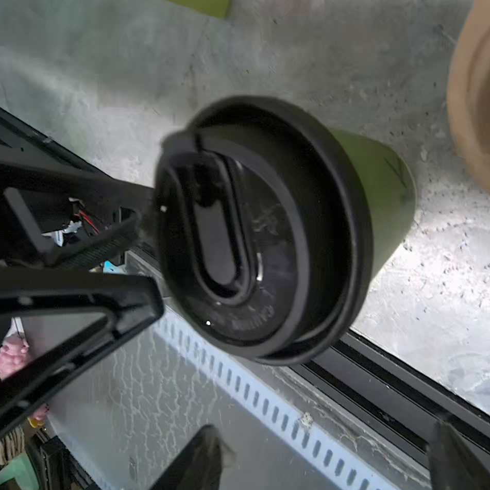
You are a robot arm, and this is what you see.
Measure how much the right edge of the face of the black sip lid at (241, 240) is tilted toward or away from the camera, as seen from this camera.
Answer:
Toward by 38 degrees.
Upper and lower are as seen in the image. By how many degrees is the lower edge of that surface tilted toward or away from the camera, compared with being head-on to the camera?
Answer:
Away by 18 degrees.
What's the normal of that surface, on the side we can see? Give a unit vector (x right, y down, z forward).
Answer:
[-0.59, 0.26, -0.76]
